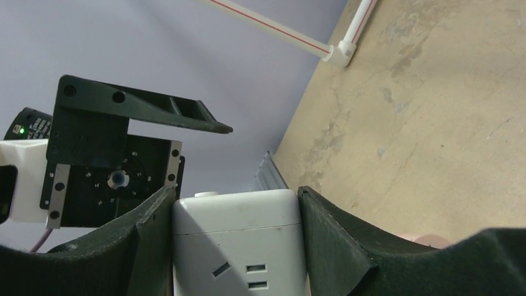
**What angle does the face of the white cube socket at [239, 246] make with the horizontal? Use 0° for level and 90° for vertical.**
70 deg

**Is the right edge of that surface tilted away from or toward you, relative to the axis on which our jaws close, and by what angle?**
2 deg toward

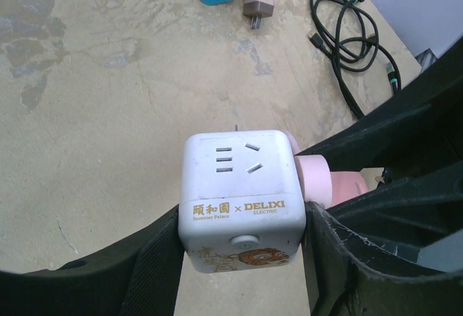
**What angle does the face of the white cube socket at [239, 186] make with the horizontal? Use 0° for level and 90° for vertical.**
32 deg

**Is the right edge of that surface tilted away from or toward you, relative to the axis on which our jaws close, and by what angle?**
2 deg away

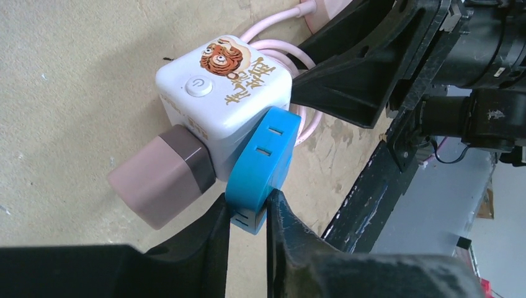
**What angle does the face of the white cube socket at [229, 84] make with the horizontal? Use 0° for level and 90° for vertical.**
49 deg

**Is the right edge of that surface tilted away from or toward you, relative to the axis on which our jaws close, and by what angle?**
3 deg away

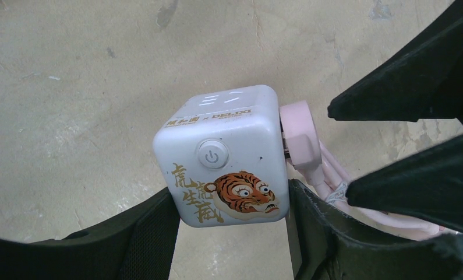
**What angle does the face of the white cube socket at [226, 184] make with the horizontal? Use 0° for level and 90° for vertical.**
31 deg

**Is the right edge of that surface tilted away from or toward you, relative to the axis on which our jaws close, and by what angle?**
4 deg toward

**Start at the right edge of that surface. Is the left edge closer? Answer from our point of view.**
no

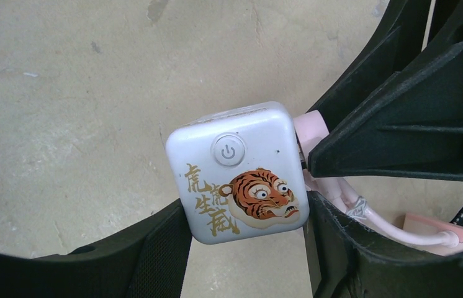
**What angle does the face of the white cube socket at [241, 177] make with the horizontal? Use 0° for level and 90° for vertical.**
22 deg

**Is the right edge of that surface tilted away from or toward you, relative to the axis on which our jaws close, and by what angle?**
0 deg

